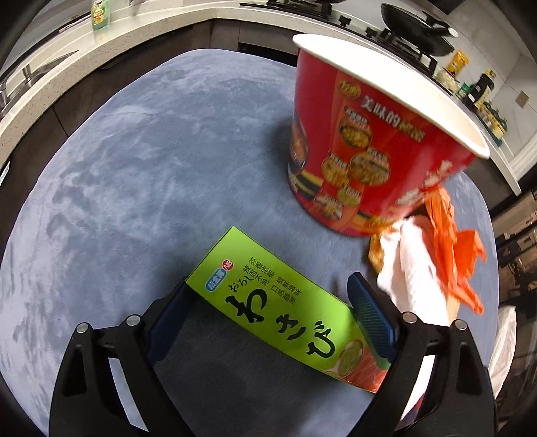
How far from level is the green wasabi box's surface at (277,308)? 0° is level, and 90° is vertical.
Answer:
7°
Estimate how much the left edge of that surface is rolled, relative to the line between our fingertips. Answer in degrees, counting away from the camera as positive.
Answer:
-4
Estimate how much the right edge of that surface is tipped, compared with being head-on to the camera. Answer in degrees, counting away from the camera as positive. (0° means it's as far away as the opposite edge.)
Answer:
7
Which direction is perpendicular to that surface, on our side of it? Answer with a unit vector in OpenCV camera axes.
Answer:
x=0.09, y=-0.36, z=-0.93
